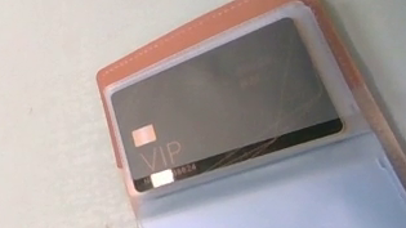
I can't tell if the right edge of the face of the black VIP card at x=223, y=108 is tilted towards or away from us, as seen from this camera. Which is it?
towards
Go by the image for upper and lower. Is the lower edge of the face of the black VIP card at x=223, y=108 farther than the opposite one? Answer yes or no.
no
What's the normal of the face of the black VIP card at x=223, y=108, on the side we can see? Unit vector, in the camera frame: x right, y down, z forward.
[-0.41, -0.27, -0.87]
